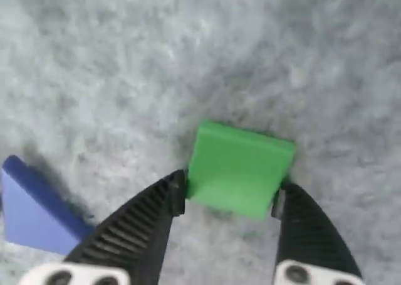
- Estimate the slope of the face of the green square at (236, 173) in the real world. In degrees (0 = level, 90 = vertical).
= 4°
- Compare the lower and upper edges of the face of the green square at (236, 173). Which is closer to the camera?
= Upper
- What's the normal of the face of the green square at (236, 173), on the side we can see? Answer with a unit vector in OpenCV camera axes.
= (-0.11, 0.49, -0.86)
